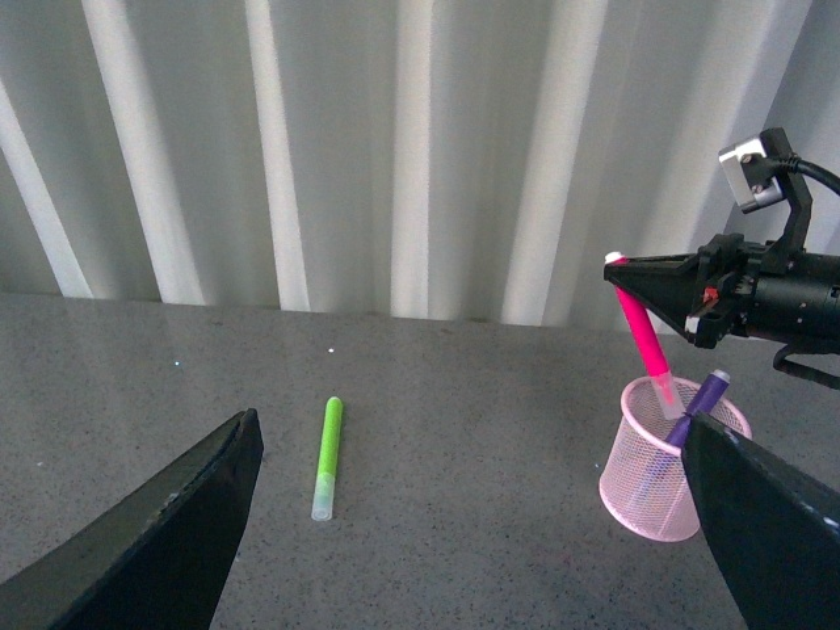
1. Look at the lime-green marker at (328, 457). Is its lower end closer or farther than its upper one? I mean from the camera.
Closer
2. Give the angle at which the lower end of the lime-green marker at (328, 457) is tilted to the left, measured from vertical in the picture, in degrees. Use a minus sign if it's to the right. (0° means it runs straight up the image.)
7
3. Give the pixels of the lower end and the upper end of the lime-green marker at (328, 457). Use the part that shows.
(320, 520) and (335, 397)
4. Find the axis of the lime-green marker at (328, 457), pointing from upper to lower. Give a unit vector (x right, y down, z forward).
[0.05, 0.54, -0.84]
